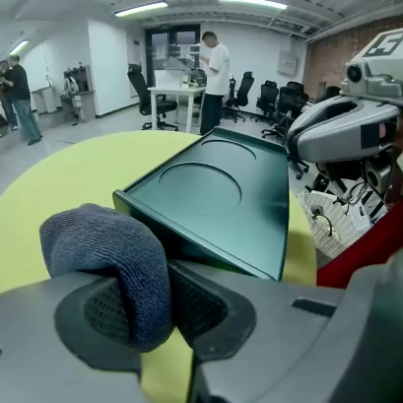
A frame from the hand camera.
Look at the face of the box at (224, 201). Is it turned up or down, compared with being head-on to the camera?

Up.

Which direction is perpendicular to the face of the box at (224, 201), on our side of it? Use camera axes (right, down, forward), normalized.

(0.20, -0.71, -0.68)

